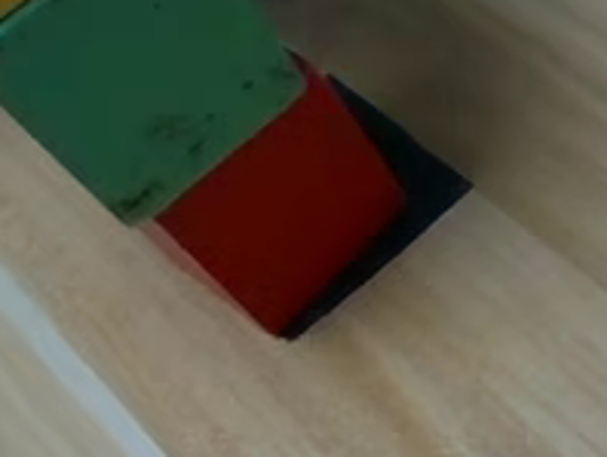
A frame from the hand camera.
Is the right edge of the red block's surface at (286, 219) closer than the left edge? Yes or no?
No

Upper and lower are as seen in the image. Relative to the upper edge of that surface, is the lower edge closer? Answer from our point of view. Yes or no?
No

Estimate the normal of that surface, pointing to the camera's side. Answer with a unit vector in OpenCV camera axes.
[0.54, 0.38, -0.76]

